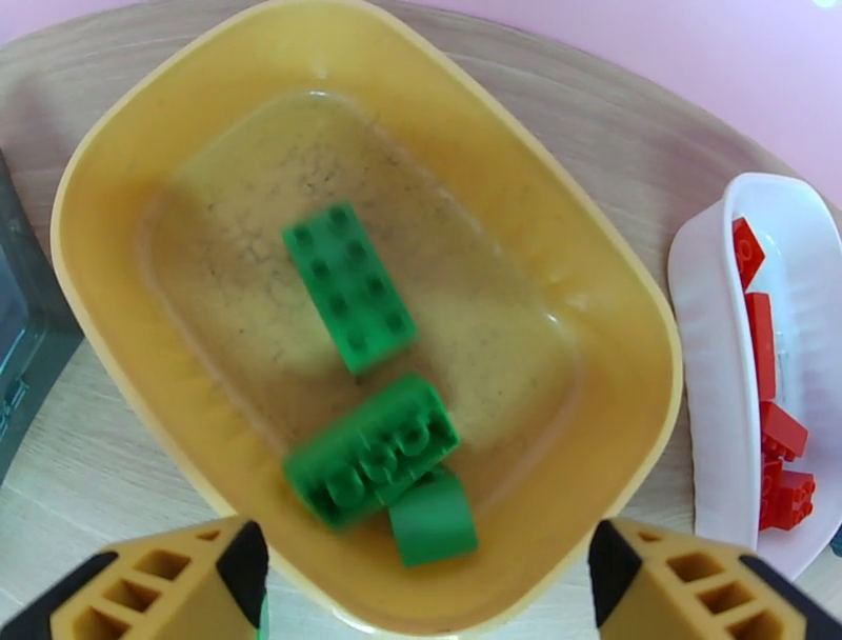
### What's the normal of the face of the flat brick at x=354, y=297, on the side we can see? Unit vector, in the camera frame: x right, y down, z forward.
[0.14, -0.12, -0.98]

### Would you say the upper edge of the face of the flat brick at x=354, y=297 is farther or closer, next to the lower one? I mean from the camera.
Farther

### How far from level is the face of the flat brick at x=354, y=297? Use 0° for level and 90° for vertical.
1 degree

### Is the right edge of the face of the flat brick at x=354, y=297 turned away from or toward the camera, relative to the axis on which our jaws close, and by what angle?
Away by 8 degrees

